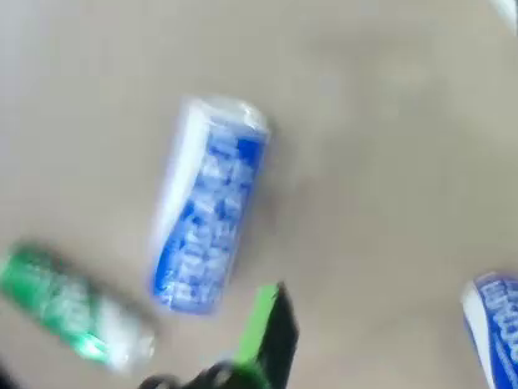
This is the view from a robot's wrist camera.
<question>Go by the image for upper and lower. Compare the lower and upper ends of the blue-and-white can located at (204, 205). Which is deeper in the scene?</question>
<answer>Lower.</answer>
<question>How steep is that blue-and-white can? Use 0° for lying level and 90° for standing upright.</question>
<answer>0°.</answer>
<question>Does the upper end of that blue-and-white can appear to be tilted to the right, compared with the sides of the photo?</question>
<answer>Yep.</answer>
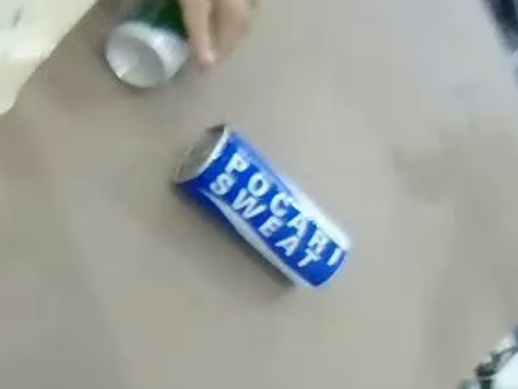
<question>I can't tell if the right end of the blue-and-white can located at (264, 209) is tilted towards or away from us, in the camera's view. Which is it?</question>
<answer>Away.</answer>
